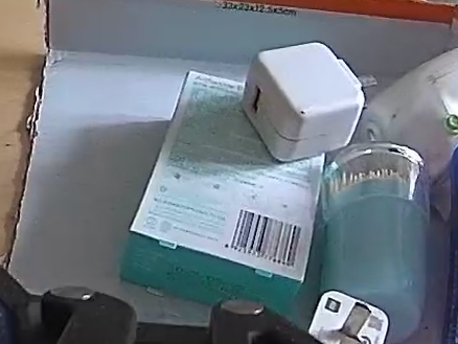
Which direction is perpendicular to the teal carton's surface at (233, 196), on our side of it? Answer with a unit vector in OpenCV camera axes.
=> x=0.19, y=-0.68, z=-0.71
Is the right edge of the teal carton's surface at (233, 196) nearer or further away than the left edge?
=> further away
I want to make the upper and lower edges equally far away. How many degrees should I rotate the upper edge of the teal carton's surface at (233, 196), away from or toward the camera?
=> turn it 42° toward the camera
